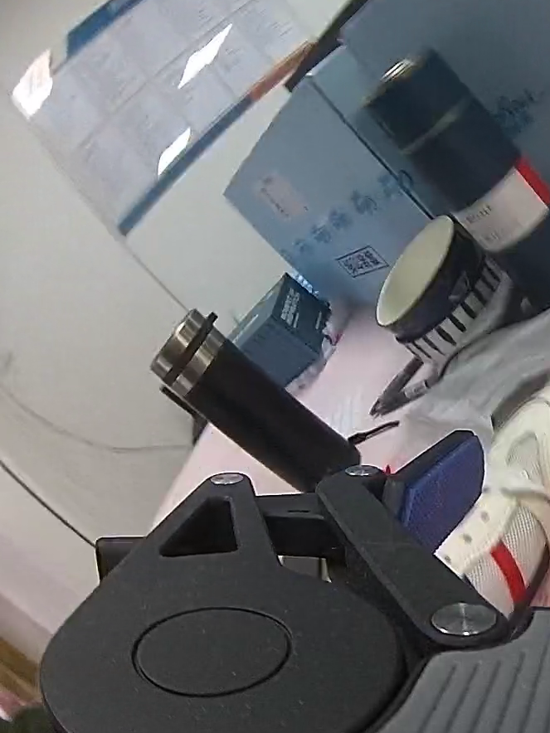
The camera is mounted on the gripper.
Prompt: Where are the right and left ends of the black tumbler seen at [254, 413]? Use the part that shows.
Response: [347, 481] and [167, 339]

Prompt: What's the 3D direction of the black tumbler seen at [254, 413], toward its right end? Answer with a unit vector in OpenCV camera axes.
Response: [0.78, 0.61, 0.16]

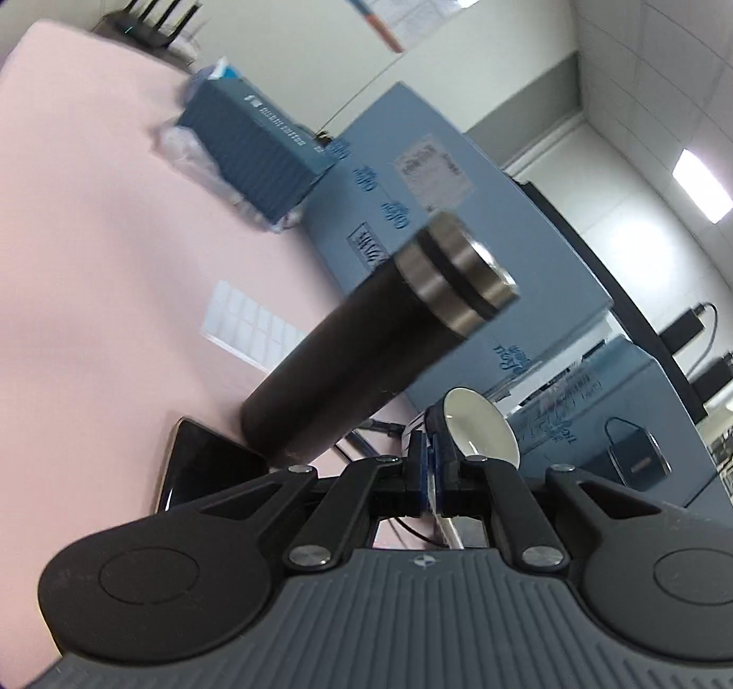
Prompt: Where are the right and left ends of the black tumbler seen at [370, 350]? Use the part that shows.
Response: [489, 250] and [254, 451]

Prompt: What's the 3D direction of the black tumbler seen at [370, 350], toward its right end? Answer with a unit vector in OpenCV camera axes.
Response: [0.70, -0.60, -0.38]

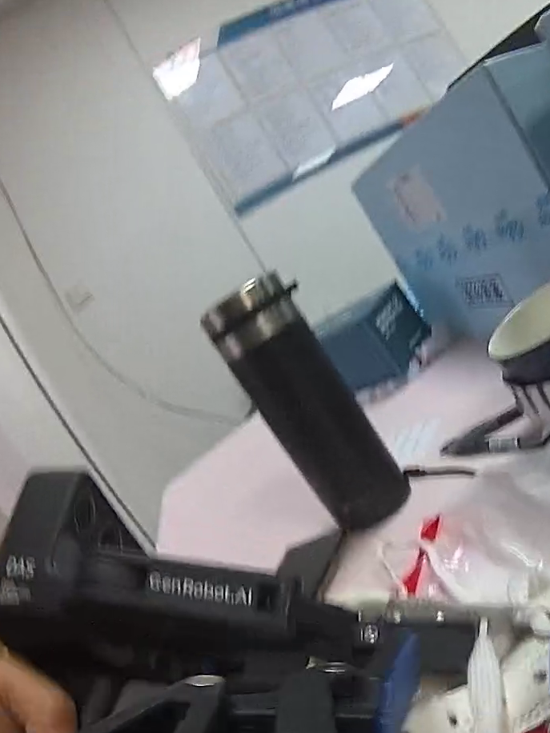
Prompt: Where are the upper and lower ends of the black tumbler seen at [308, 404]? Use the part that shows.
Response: [237, 289] and [384, 519]

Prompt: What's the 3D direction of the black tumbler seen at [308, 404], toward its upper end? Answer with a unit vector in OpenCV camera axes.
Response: [-0.54, -0.84, -0.06]

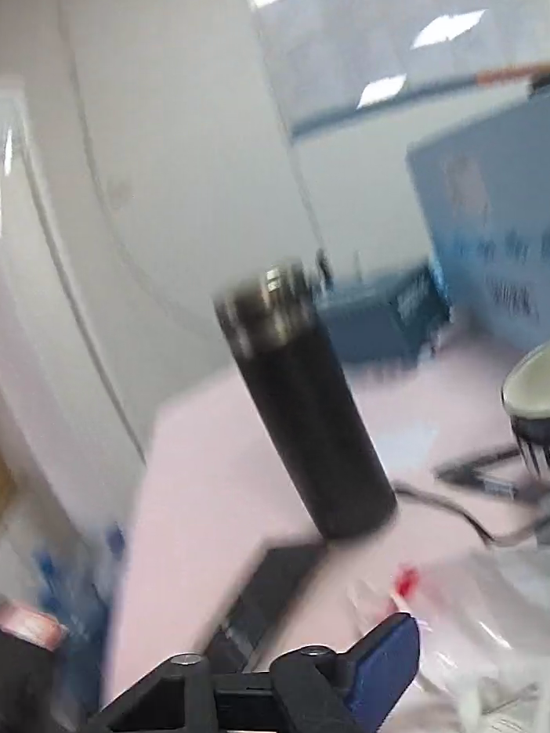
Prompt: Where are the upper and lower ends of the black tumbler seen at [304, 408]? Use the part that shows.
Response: [250, 279] and [366, 534]

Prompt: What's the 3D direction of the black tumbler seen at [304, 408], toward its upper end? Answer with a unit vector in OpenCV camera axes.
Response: [-0.42, -0.89, -0.17]

